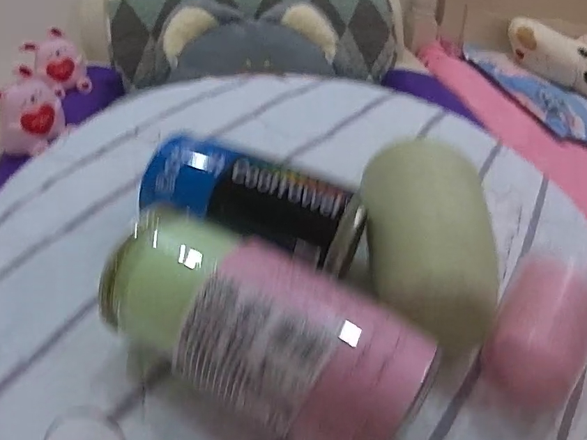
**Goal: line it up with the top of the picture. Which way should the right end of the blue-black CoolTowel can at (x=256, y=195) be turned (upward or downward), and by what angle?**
Turn it upward by 22 degrees

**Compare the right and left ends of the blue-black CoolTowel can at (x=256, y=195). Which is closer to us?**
The right end

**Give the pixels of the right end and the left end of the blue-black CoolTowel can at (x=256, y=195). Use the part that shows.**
(x=359, y=242) and (x=150, y=157)

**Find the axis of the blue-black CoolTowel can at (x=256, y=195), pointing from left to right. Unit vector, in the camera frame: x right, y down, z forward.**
[0.89, 0.39, -0.24]

